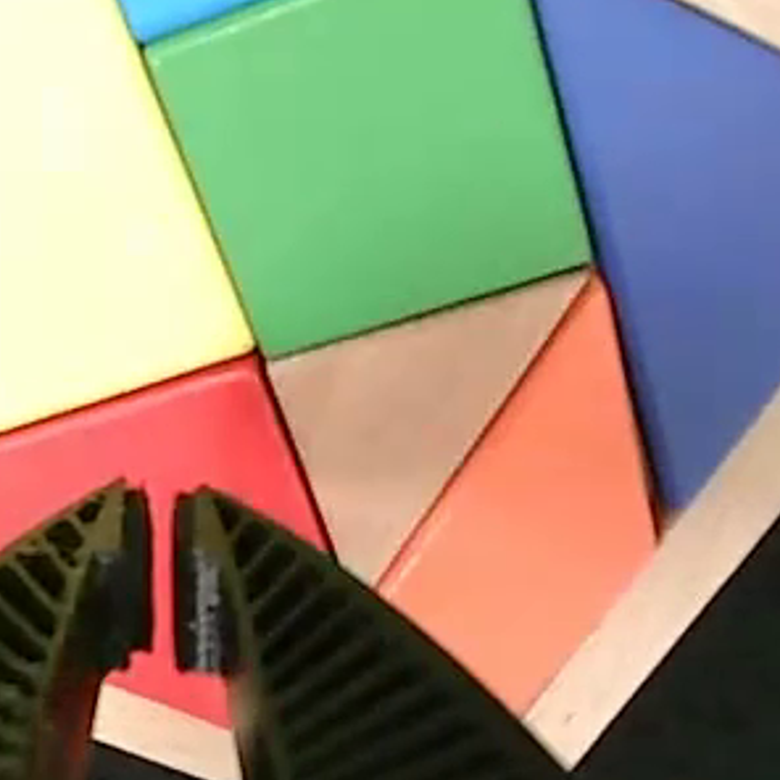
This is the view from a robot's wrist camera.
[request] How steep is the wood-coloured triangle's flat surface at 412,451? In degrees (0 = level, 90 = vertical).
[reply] 3°
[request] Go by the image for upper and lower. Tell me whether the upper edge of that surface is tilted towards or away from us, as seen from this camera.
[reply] towards us
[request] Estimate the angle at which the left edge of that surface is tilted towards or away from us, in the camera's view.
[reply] 6° towards us
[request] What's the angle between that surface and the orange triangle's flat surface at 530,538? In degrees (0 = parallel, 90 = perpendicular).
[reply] 2°
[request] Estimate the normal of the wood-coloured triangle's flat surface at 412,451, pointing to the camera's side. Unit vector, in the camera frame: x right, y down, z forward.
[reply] (0.08, 0.44, -0.90)
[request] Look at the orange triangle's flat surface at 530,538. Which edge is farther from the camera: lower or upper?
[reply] the lower edge
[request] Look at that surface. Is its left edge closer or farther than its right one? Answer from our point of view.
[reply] closer
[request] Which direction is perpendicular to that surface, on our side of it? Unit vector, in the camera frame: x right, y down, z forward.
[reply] (0.10, 0.46, -0.88)
